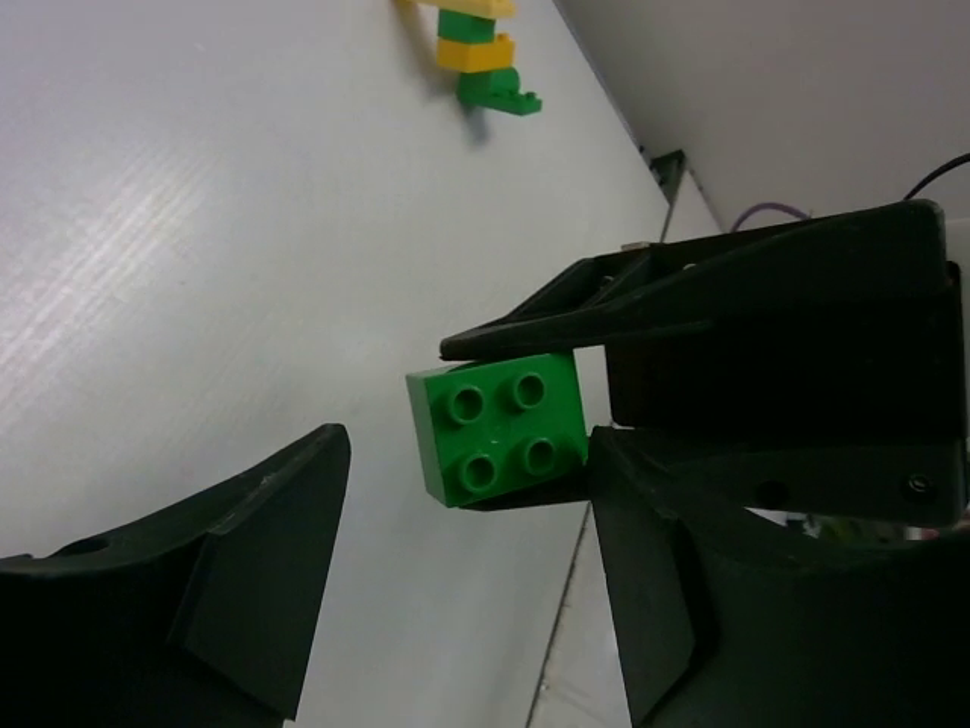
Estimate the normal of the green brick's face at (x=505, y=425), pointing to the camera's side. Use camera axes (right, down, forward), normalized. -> x=0.42, y=-0.03, z=-0.91
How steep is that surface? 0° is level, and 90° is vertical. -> 23 degrees.
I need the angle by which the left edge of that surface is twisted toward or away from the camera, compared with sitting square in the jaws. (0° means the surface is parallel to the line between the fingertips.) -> Toward by 26 degrees.
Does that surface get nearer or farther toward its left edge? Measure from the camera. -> Nearer.
